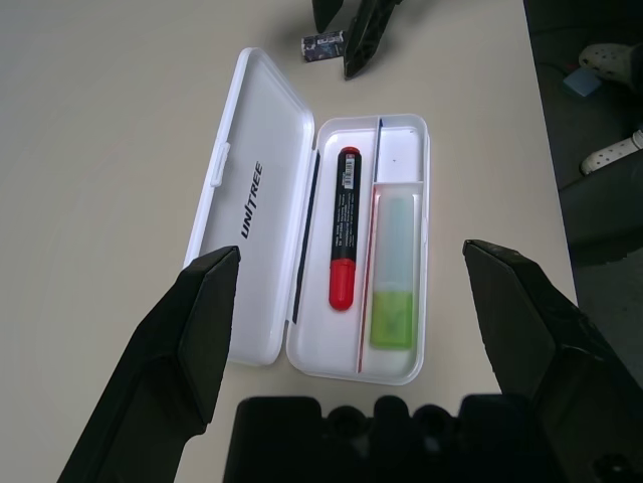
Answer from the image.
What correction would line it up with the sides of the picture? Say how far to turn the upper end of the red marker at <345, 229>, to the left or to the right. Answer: turn it 4° left
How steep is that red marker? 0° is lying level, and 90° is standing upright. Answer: 1°
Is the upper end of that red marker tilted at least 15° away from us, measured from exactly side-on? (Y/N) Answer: Y
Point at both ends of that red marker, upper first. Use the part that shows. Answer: <350, 147> and <340, 310>
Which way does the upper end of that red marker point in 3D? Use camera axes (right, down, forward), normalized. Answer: (0.08, -0.93, 0.37)
